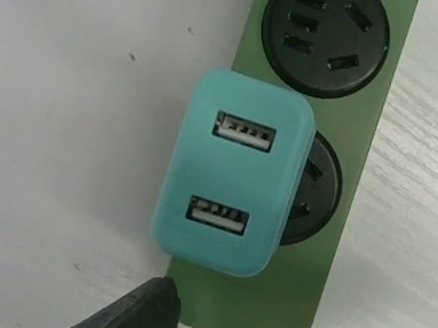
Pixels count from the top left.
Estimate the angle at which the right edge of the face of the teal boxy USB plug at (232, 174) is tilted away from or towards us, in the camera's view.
Towards us by 7°.
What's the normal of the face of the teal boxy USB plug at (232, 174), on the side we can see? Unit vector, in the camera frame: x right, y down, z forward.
(-0.15, -0.02, -0.99)
